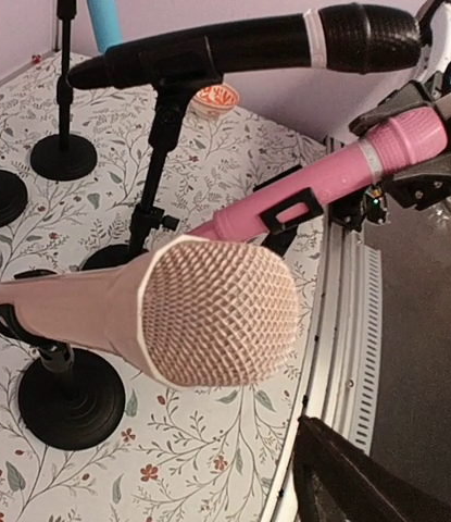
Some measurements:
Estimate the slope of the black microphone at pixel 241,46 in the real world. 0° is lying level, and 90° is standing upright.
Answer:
28°
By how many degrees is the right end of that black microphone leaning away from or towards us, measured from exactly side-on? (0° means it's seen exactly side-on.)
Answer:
Towards by 8°
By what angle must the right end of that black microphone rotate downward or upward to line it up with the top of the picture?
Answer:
Turn it down by 7°
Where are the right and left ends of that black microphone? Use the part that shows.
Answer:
420,39 and 68,81
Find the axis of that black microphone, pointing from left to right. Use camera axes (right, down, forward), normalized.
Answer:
[0.98, 0.01, -0.20]
